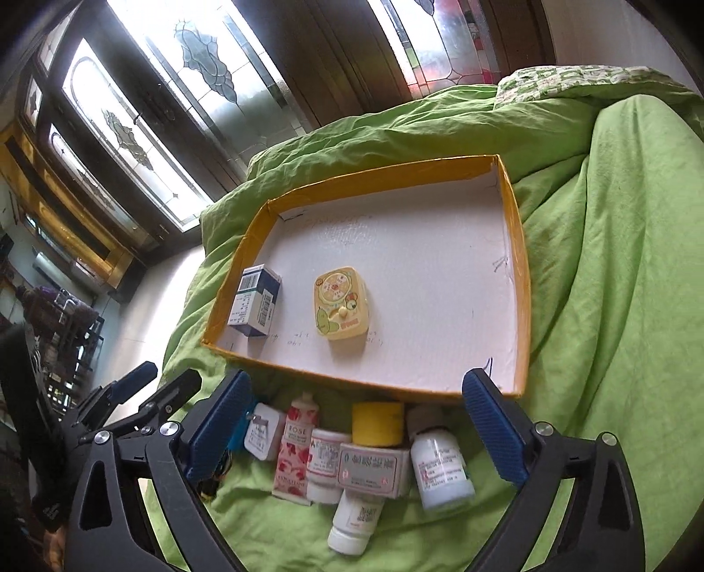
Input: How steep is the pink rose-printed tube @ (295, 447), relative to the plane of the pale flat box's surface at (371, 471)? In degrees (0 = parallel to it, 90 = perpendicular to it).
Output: 6 degrees
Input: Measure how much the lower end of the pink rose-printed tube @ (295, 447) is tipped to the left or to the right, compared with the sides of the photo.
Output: Left by 10 degrees
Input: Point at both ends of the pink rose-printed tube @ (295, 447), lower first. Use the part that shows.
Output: (286, 501) and (305, 393)
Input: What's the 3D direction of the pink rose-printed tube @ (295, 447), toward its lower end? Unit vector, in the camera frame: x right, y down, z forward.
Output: (-0.18, 0.93, -0.33)
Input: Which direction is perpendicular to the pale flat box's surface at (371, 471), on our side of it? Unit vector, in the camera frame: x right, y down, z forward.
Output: (-0.44, -0.46, -0.77)
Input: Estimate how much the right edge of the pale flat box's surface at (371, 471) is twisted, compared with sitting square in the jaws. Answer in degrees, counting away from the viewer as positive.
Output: -26
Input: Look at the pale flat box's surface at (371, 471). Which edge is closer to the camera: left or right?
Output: Right
